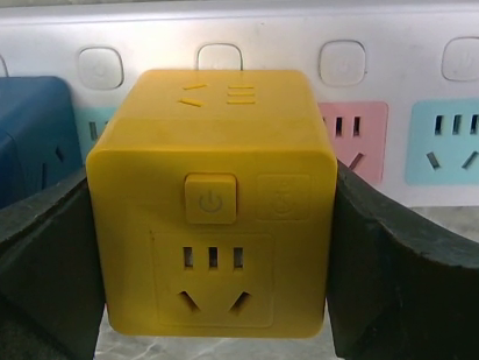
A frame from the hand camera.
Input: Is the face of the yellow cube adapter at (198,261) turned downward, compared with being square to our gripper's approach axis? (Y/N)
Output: N
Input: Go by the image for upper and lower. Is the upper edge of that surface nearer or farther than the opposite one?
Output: nearer
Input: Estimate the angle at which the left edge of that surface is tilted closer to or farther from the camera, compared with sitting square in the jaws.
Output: 0 degrees
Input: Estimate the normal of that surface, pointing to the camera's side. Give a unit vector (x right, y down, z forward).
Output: (-0.01, 0.48, -0.88)
